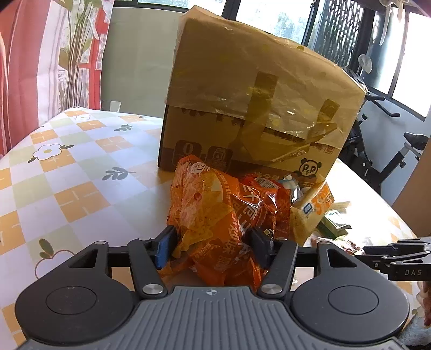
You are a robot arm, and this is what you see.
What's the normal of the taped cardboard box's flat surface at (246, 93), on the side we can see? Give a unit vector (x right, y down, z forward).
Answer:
x=0.09, y=0.56, z=-0.83
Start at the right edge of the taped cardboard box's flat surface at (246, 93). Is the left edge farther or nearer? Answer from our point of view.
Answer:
Nearer
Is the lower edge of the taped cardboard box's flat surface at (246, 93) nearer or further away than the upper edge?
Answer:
Further away
